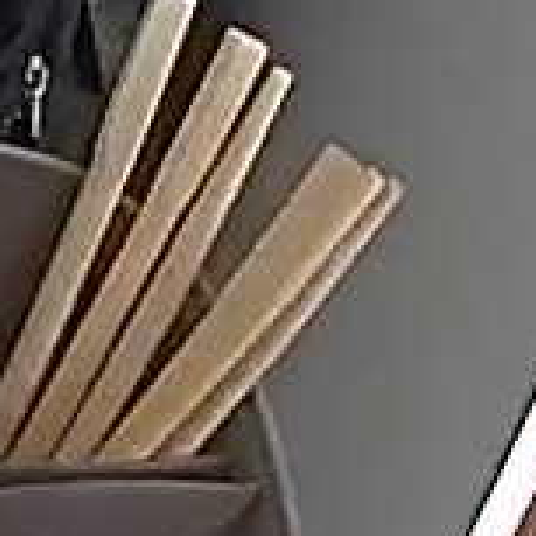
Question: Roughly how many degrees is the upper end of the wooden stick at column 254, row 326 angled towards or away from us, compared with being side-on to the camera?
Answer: Towards by 7 degrees

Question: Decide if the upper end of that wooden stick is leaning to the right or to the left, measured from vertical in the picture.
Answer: Right

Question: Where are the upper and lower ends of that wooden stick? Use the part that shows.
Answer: column 376, row 168 and column 127, row 480

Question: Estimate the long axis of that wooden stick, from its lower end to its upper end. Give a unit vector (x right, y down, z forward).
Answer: x=0.64, y=-0.77, z=-0.10

